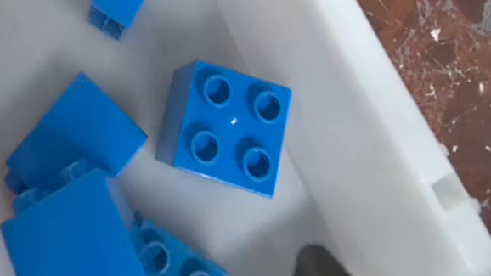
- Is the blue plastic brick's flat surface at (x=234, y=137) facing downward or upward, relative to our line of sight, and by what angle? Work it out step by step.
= Normal (right, down, forward): [0.29, 0.00, -0.96]
Result: 0°
